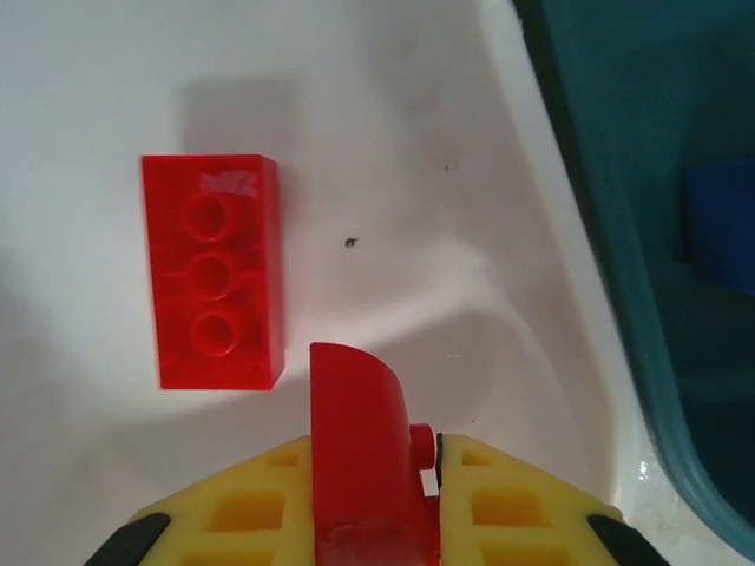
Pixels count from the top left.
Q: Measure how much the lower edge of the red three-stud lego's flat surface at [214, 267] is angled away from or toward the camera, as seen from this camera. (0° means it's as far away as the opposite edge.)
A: 9° away
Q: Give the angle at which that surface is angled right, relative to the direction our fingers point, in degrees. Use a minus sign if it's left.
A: -4
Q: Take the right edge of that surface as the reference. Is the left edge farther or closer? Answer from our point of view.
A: Farther
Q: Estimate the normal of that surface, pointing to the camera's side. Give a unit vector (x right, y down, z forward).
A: x=-0.07, y=0.18, z=-0.98
